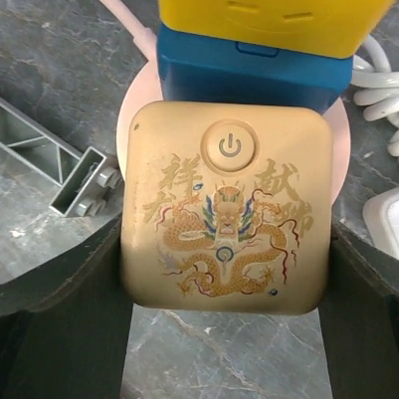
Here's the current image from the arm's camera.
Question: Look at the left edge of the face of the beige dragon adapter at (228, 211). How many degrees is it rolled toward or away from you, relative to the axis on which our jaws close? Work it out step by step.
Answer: Normal (right, down, forward): x=-0.09, y=-0.01, z=-1.00
Line between the fingertips: x=1.00, y=0.00, z=-0.07
Result: 1° away from me.

